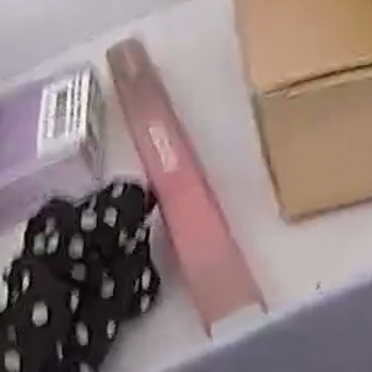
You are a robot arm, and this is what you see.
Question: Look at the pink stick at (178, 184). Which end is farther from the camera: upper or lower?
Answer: the upper end

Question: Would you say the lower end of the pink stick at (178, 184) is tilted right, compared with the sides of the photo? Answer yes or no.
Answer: yes

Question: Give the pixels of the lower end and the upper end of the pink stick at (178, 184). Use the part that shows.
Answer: (241, 326) and (120, 41)

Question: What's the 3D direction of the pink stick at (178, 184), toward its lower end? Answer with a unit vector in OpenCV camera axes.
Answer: (0.26, 0.55, -0.79)

